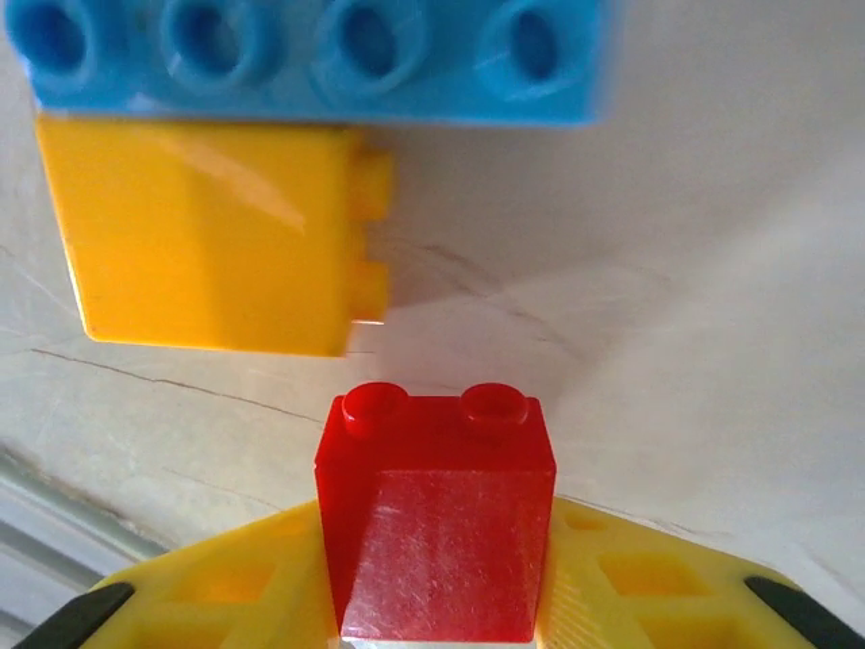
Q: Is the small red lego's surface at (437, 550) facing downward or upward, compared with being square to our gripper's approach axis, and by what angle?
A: upward by 1°
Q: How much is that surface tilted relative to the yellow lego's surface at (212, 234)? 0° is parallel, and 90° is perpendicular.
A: 0°
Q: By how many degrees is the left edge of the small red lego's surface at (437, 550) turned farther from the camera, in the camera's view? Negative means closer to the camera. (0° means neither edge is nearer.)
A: 5
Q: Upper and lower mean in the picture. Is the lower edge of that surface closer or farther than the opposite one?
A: farther
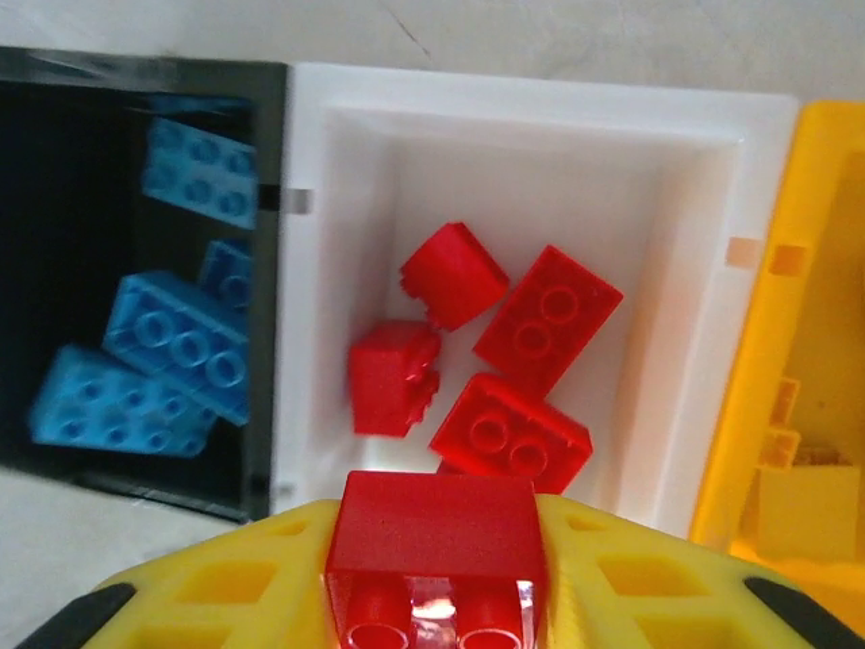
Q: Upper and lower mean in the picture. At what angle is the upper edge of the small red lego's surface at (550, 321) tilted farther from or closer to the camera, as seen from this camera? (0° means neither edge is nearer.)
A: closer to the camera by 10°
